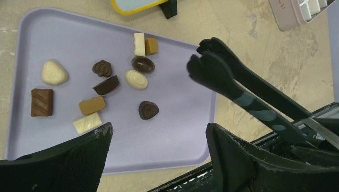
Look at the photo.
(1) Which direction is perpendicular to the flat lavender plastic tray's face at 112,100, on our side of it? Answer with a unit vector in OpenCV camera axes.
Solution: [0.42, 0.02, -0.91]
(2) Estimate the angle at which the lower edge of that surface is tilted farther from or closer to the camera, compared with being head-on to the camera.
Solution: 2 degrees farther
